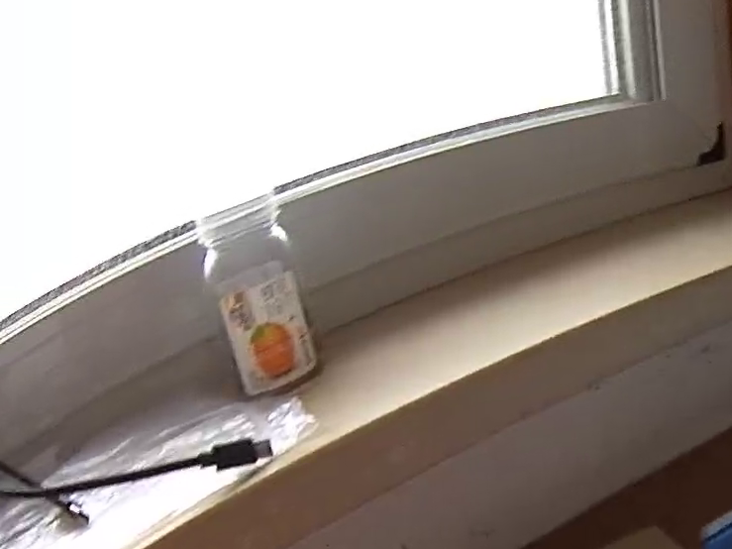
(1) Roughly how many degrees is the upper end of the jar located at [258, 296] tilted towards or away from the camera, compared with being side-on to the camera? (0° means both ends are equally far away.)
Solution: Away by 2 degrees
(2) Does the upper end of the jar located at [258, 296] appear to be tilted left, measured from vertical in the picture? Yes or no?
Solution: Yes
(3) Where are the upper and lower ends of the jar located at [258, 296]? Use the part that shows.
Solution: [235, 202] and [286, 388]
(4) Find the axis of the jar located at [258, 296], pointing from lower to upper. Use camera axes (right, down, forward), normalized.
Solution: x=-0.31, y=-0.95, z=0.01
